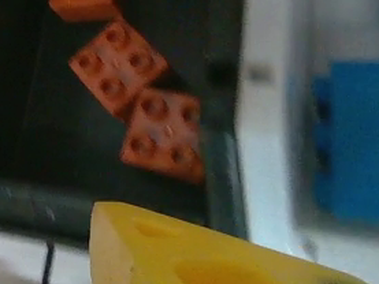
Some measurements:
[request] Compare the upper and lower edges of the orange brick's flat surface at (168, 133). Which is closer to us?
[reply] lower
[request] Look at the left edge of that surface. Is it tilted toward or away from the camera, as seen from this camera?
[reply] away
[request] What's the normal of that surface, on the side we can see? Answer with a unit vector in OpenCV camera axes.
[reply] (-0.28, -0.25, -0.93)
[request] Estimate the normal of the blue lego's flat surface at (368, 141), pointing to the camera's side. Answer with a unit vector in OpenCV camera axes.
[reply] (-0.22, -0.23, -0.95)
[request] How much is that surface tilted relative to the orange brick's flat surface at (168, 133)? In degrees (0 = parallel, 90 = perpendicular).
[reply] 4°
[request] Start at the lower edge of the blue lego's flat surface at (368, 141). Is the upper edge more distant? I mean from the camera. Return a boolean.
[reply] true
